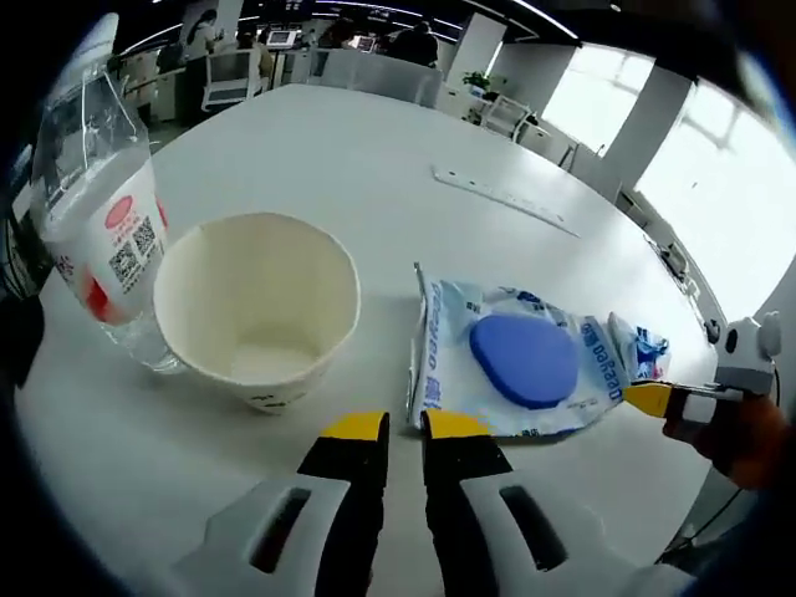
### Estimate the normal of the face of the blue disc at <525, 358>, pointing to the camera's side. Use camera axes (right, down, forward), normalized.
(0.28, -0.59, -0.76)

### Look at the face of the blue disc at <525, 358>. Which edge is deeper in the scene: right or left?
The right edge

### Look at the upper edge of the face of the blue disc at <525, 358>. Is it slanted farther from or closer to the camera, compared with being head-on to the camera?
Farther from the camera

